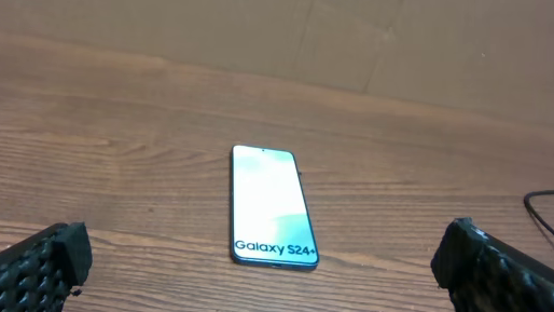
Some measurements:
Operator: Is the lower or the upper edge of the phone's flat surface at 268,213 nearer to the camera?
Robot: lower
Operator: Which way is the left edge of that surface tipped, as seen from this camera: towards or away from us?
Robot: towards
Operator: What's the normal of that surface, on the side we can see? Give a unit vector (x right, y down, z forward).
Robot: [0.24, -0.78, -0.58]
